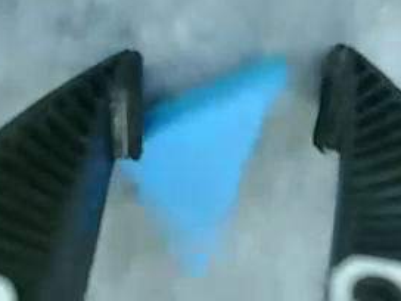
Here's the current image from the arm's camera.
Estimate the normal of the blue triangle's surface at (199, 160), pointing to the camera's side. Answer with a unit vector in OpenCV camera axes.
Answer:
(0.05, 0.67, -0.74)
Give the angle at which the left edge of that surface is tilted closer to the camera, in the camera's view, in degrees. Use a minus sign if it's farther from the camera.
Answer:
4
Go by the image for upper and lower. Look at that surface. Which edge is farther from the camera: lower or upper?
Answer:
The lower edge.
